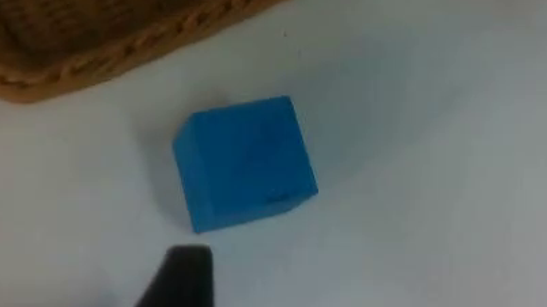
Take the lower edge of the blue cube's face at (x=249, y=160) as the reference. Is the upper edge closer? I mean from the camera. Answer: No.
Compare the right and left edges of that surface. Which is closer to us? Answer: Left.
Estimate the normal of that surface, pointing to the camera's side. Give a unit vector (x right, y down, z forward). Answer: (0.28, -0.27, -0.92)
